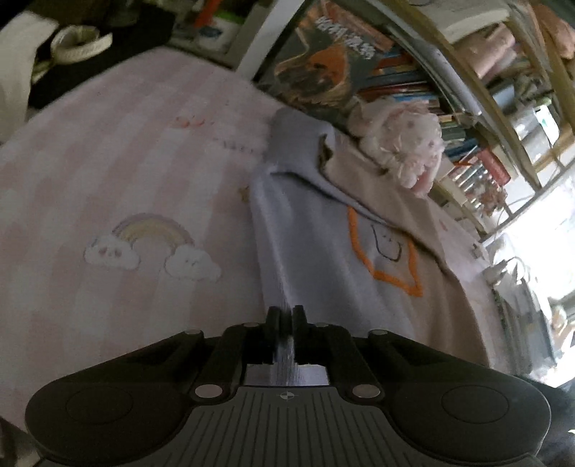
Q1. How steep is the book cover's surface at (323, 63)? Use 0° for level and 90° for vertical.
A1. 77 deg

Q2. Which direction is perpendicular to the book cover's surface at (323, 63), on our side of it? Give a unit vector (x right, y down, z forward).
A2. x=-0.07, y=0.52, z=-0.85

